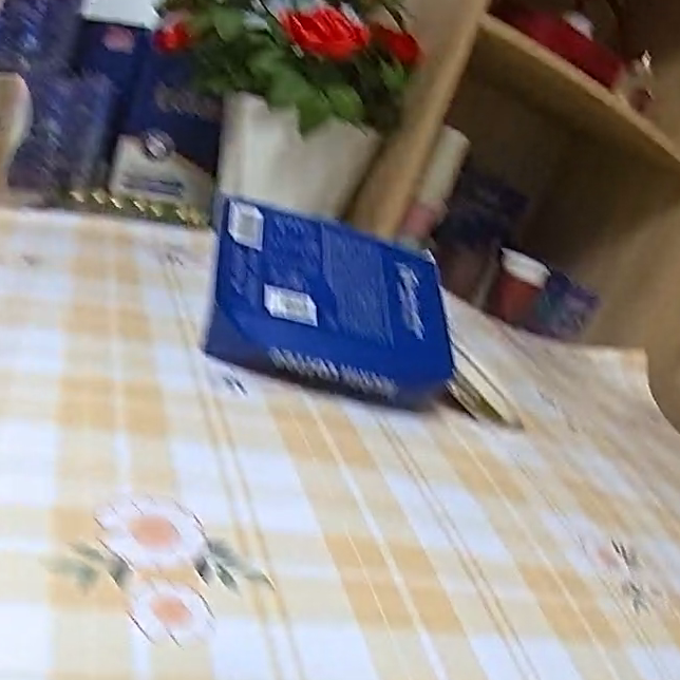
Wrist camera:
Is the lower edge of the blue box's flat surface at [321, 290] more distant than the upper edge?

No

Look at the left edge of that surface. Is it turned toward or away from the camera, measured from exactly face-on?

Toward

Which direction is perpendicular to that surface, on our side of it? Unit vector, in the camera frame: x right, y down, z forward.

[0.39, -0.63, -0.67]

